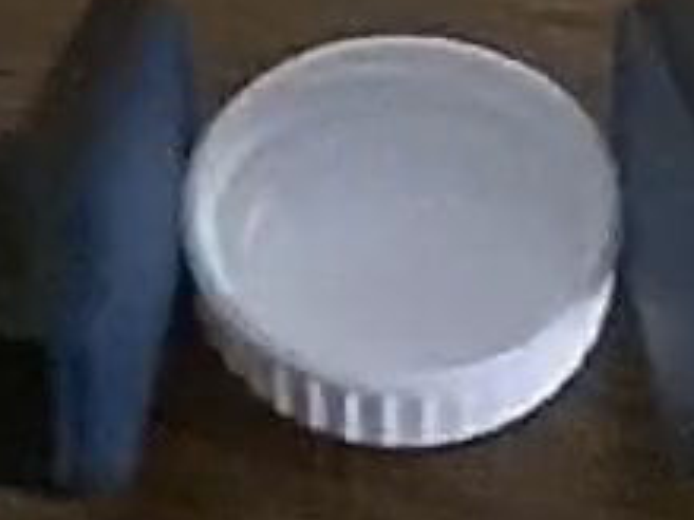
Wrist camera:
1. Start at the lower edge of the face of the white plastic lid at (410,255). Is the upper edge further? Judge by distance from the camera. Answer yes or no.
No
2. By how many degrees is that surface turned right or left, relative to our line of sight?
2° right
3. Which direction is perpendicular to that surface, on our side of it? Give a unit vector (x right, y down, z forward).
(0.01, 0.17, -0.98)
